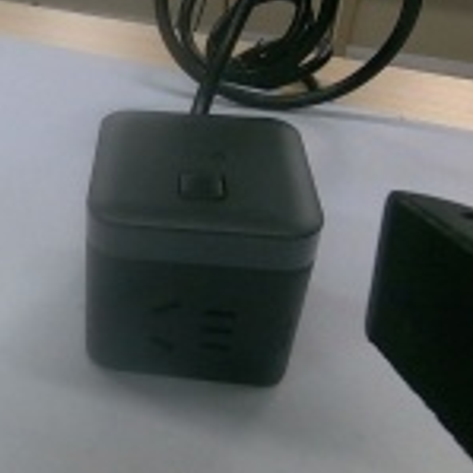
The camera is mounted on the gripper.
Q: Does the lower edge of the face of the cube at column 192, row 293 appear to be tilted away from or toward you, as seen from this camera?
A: Away from me.
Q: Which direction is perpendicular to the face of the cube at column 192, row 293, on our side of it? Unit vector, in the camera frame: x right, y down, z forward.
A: [0.06, 0.61, -0.79]
